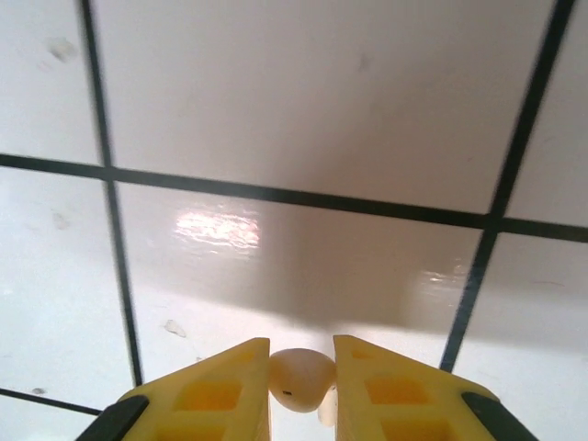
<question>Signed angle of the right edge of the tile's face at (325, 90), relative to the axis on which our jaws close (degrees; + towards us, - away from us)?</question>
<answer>10</answer>
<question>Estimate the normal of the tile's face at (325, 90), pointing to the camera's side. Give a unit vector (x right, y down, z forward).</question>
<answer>(-0.17, 0.38, -0.91)</answer>
